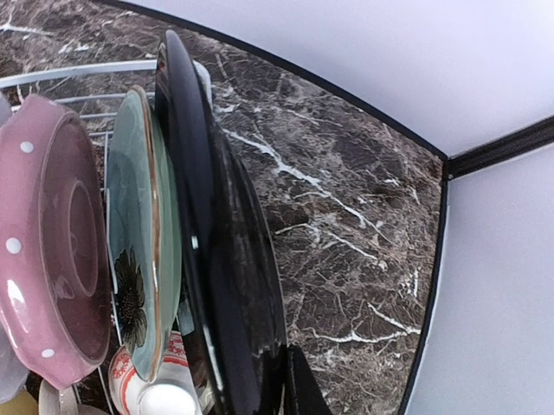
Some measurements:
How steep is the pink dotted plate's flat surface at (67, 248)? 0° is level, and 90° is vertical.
90°

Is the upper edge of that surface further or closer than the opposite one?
further

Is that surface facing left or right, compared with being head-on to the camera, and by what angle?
71° right

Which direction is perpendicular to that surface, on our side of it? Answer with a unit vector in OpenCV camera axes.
(0.93, -0.08, 0.37)

